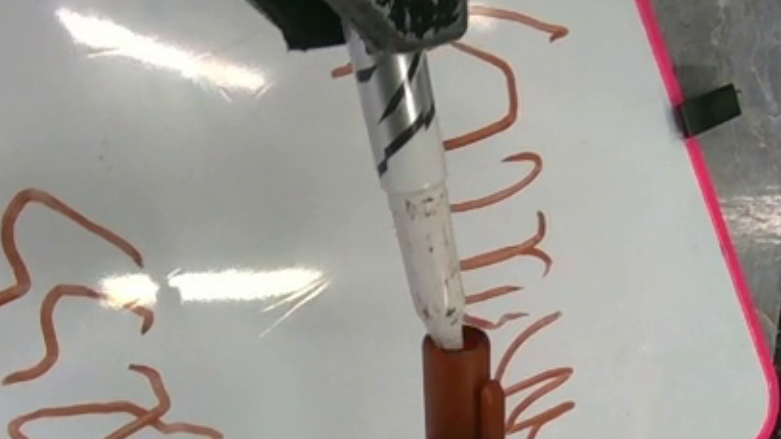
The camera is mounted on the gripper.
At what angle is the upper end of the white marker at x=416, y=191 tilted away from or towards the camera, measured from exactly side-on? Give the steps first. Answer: Ends: upper x=383, y=19; lower x=447, y=351
Axis, lower to upper (right, down, forward): (-0.19, -0.90, -0.39)
Result: Towards the camera by 22 deg.
